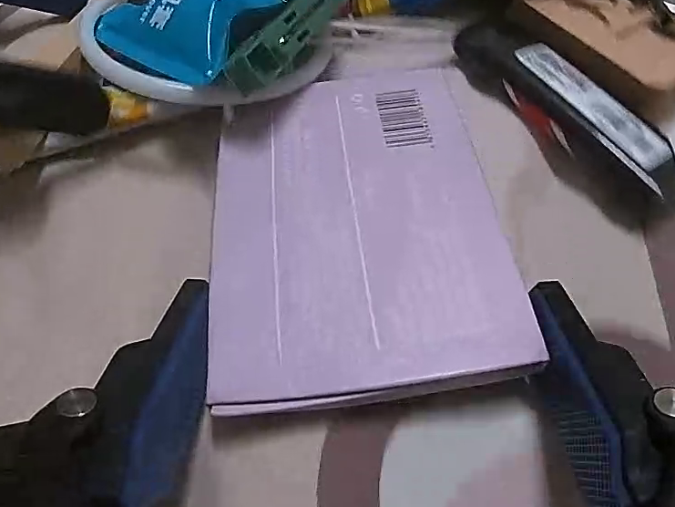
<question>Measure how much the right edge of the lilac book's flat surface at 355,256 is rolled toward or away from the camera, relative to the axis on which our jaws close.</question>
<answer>3 degrees toward the camera.</answer>
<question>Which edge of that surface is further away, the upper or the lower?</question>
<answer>The upper edge.</answer>
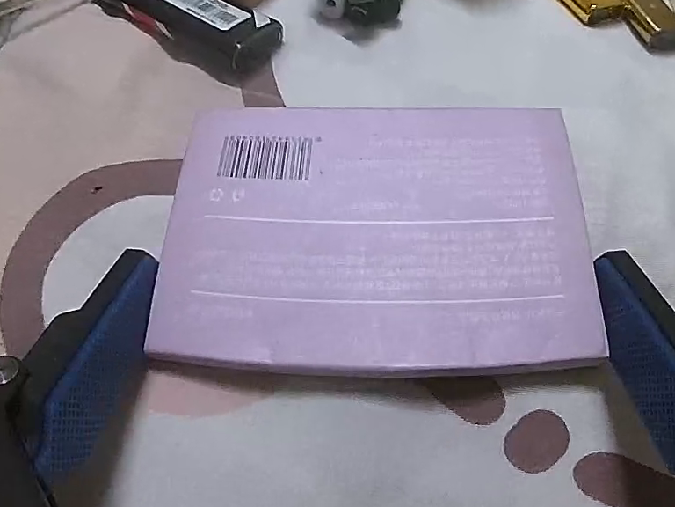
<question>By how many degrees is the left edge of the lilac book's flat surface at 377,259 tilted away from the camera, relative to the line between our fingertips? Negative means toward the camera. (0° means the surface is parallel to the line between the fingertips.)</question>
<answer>1</answer>
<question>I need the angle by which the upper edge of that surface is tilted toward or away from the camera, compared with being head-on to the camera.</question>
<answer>23 degrees away from the camera.</answer>
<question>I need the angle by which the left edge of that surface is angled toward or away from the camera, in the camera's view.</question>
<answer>1 degree away from the camera.</answer>
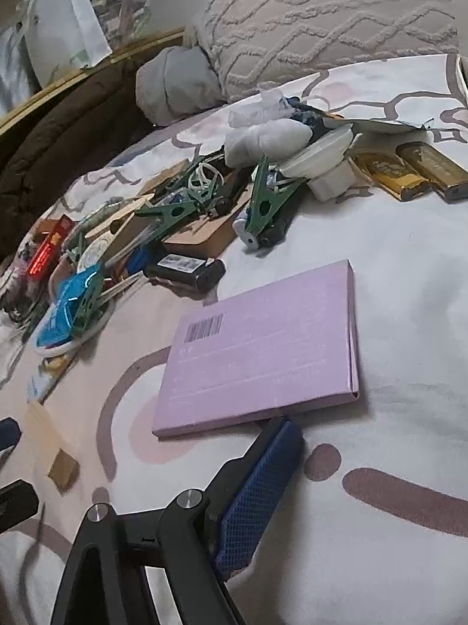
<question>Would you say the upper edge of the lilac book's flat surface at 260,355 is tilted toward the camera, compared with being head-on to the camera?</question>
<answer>No.</answer>
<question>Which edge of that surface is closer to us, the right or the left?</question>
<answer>The right edge.</answer>
